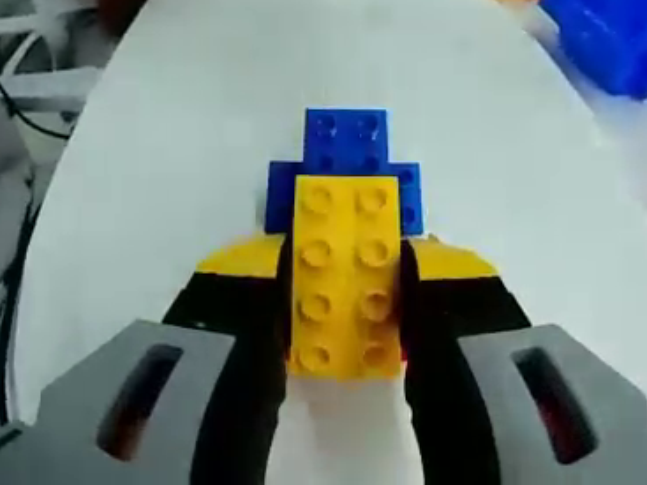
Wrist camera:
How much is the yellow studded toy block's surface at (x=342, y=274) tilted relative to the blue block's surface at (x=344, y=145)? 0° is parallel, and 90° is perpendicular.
4°
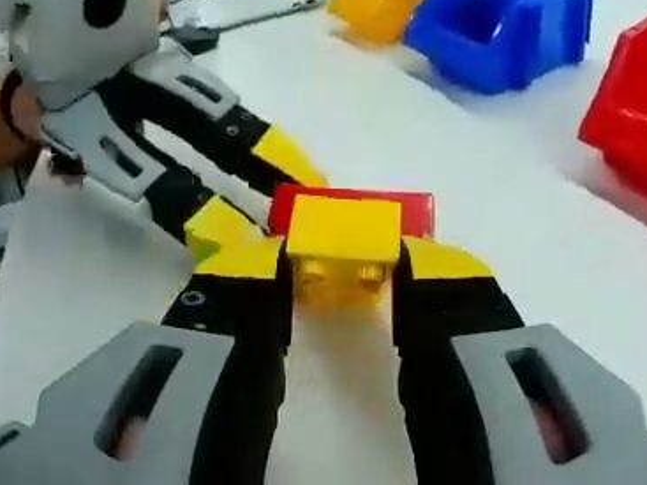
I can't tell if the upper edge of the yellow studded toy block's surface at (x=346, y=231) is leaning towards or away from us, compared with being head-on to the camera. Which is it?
Away
